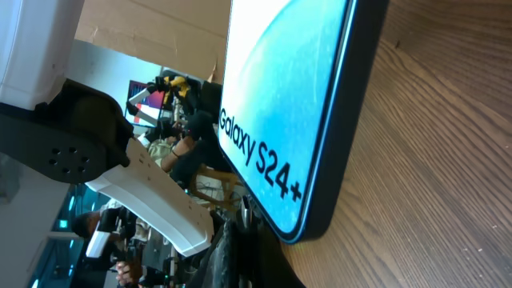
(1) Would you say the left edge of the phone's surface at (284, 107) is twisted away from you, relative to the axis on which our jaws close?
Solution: Yep.
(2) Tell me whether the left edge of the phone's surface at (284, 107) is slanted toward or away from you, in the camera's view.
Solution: Away.
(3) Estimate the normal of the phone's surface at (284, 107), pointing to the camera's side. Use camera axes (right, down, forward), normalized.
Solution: (-0.92, -0.05, -0.39)
